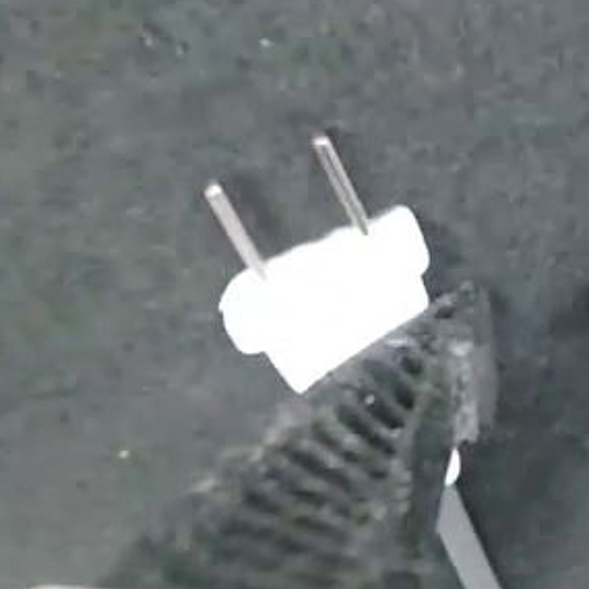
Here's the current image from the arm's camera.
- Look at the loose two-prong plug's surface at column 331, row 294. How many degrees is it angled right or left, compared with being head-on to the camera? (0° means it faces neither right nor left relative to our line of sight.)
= 3° right
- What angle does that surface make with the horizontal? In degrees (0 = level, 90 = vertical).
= 0°
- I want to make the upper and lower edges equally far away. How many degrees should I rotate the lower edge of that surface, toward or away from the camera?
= turn it 30° toward the camera
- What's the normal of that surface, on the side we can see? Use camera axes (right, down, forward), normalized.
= x=0.00, y=0.51, z=-0.86
